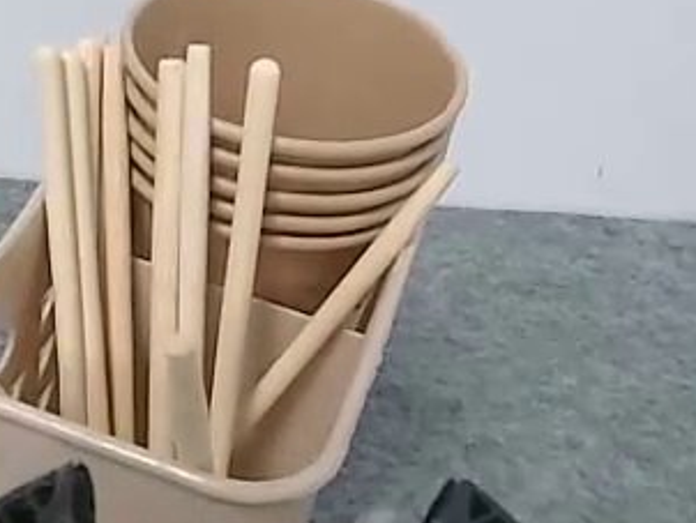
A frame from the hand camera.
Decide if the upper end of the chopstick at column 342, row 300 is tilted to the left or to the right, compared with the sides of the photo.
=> right
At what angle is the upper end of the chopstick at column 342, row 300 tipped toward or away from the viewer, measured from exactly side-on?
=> 16° toward
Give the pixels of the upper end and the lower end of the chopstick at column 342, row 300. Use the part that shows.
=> column 453, row 166 and column 236, row 430
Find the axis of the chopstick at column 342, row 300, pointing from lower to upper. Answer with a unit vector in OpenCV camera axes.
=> [0.61, -0.76, -0.24]
